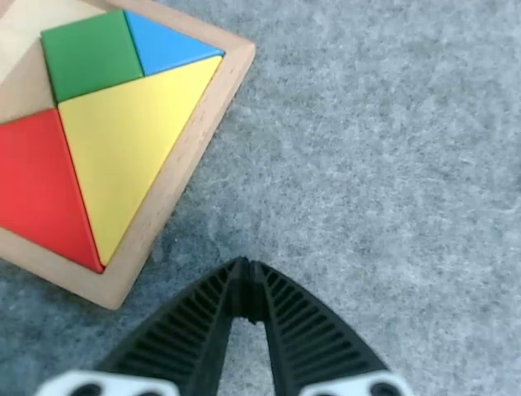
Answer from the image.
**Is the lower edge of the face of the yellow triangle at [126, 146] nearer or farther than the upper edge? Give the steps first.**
Normal (right, down, forward): x=0.03, y=-0.23, z=-0.97
Result: Nearer

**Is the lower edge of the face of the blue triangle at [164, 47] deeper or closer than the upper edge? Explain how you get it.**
Normal (right, down, forward): x=0.02, y=-0.27, z=-0.96
Result: Closer

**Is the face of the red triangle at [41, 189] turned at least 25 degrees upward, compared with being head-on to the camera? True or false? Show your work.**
Normal (right, down, forward): x=0.00, y=-0.24, z=-0.97
Result: False

